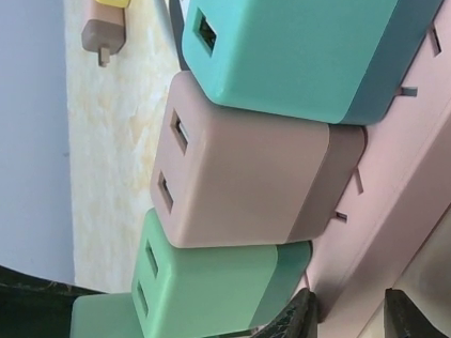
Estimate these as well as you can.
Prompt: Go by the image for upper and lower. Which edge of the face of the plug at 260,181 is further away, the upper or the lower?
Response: Lower.

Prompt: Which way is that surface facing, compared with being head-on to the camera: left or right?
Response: Right.

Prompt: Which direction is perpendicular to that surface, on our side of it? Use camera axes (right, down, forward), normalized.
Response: [0.29, 0.58, -0.76]

